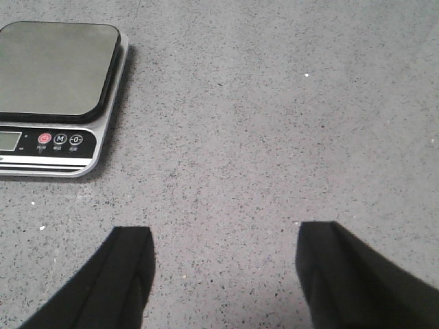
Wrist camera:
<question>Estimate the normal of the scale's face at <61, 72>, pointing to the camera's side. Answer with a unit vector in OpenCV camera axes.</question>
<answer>x=0.03, y=-0.54, z=-0.84</answer>
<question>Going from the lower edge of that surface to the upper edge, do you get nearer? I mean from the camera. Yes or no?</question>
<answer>no</answer>
